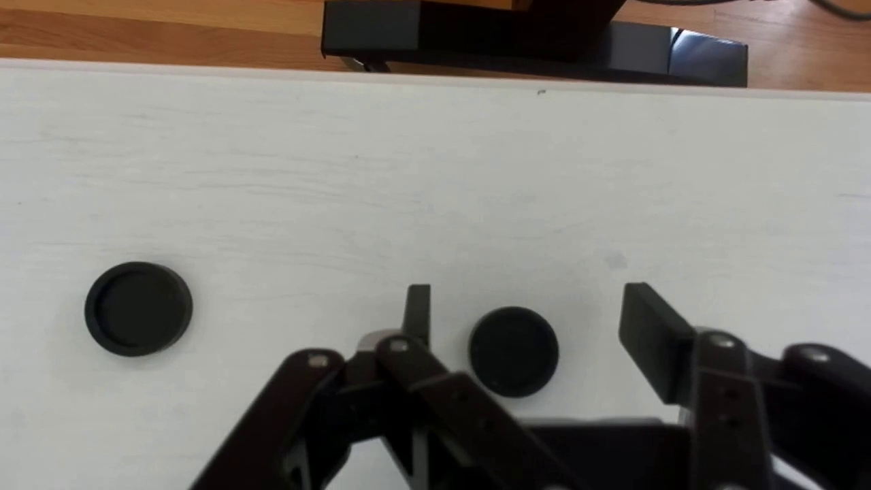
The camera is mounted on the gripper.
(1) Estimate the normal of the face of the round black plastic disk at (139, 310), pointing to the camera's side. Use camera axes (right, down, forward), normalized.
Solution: [0.13, -0.10, -0.99]
